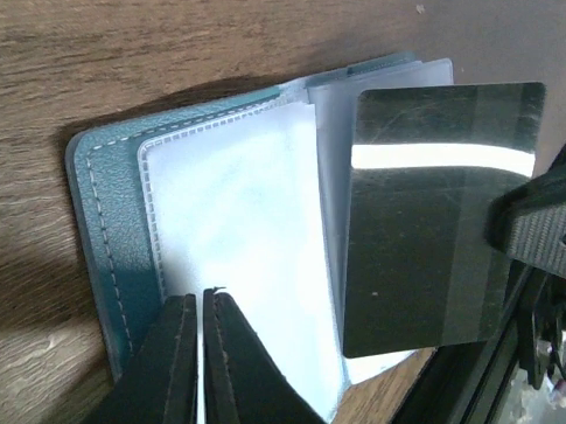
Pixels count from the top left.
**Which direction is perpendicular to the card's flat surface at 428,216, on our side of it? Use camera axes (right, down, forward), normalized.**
x=0.30, y=0.39, z=-0.87

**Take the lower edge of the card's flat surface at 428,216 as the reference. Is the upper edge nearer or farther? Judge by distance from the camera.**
nearer

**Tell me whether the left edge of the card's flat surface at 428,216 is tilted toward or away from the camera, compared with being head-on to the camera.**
toward

